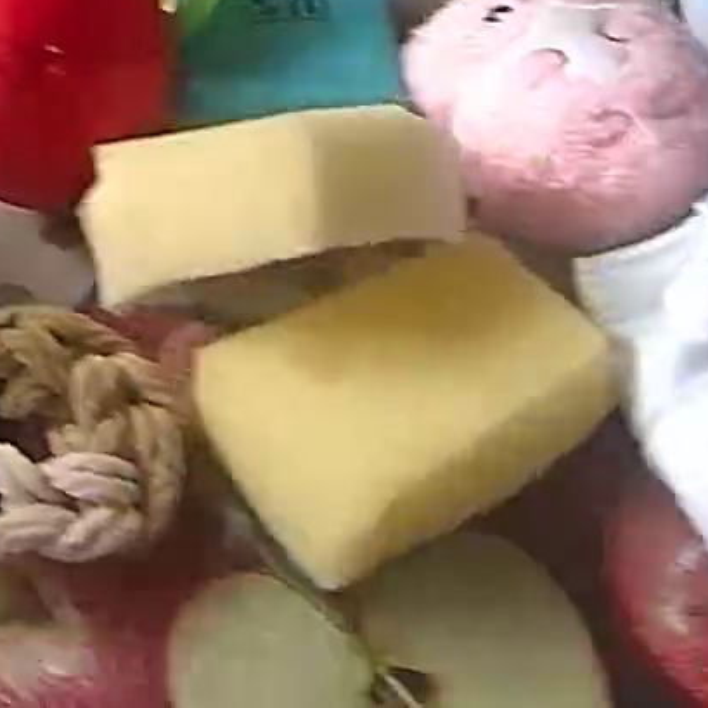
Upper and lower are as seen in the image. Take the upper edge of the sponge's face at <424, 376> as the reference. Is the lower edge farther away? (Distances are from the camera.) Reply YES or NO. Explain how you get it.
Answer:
Normal (right, down, forward): x=0.02, y=-0.57, z=-0.82
Result: NO
